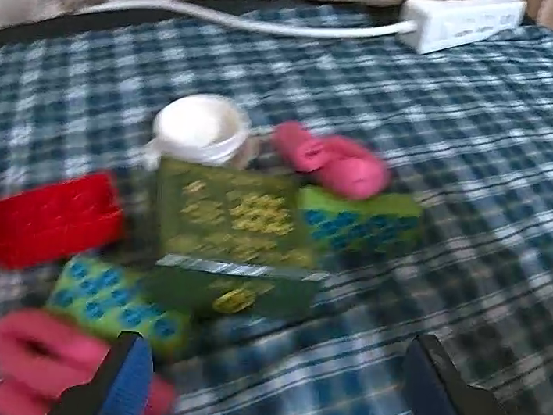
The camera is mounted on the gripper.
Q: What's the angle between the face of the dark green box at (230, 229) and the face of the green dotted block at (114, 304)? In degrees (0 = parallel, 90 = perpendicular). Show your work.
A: Normal (right, down, forward): (0.35, -0.73, -0.59)
Other normal: (0.10, -0.70, -0.71)
Result: 16 degrees
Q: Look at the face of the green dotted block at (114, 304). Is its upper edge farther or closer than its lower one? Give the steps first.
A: Normal (right, down, forward): (0.10, -0.70, -0.71)
Result: farther
